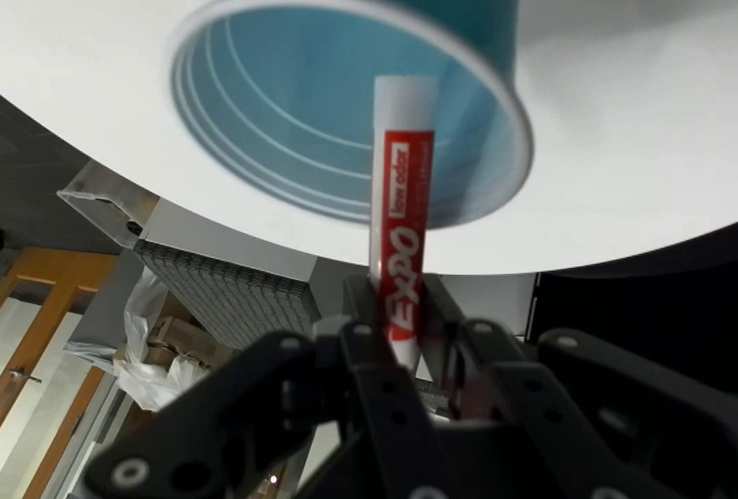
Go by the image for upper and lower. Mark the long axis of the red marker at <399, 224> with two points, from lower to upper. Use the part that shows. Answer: <396, 368> and <403, 75>
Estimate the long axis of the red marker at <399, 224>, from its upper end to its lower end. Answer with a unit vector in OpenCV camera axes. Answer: x=0.00, y=0.95, z=0.33
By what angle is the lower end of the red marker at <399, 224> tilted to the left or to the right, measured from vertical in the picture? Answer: to the left by 1 degree
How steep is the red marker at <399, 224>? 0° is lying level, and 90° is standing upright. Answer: 42 degrees
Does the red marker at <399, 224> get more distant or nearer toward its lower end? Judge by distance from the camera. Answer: more distant
